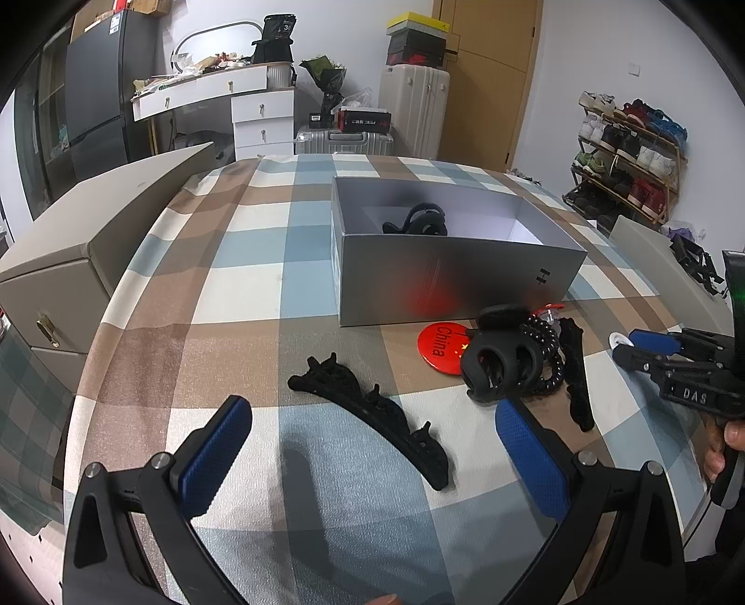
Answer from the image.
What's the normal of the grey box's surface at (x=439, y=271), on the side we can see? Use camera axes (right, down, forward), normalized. (0.17, 0.67, -0.72)
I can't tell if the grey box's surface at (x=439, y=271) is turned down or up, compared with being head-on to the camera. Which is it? down
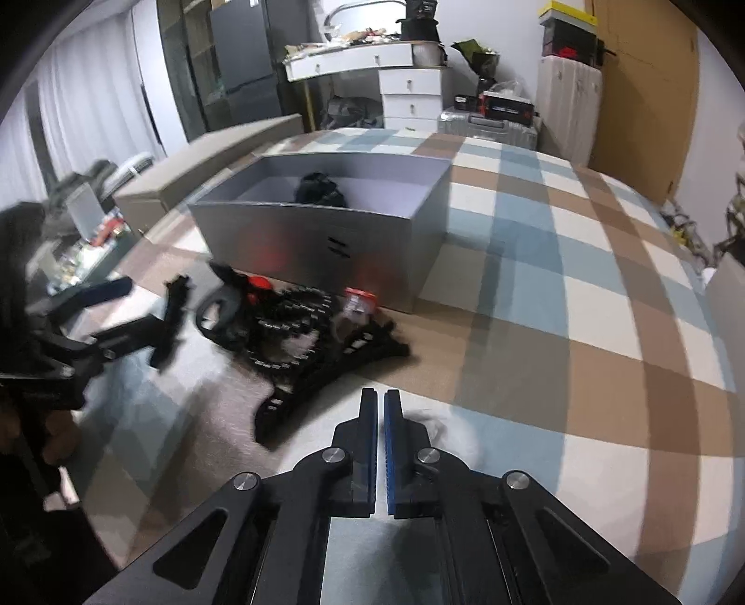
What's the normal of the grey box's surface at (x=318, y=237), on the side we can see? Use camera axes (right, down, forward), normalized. (-0.40, 0.68, -0.61)
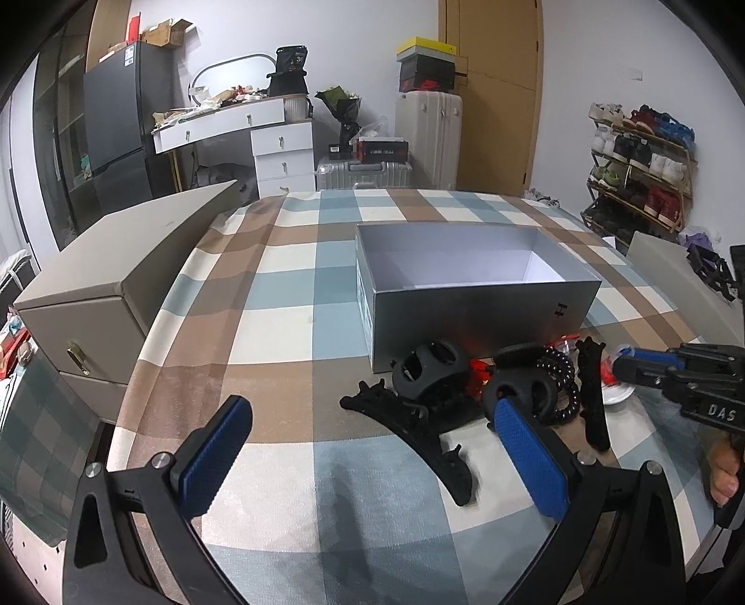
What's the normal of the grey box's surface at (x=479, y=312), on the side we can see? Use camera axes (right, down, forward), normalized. (0.12, 0.58, -0.80)
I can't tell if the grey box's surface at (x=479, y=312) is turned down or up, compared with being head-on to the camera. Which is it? down
